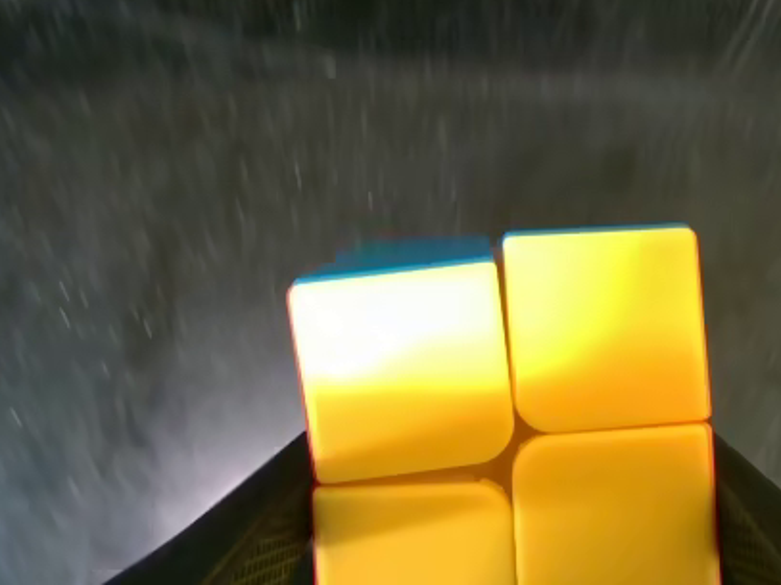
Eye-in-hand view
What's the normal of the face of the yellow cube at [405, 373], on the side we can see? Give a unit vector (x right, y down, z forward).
(-0.16, -0.01, -0.99)
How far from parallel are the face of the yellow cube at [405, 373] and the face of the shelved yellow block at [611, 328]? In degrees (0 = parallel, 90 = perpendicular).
2°.
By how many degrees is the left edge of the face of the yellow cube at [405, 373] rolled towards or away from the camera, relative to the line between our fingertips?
2° towards.
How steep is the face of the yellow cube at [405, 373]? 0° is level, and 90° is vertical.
2°.
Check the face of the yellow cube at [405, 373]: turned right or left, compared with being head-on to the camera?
Left.
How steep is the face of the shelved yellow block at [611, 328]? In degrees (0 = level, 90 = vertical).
4°.
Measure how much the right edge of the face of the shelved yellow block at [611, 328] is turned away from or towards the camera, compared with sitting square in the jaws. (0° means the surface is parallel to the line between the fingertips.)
4° away.
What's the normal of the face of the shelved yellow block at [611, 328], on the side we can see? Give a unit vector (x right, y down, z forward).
(-0.13, 0.01, -0.99)
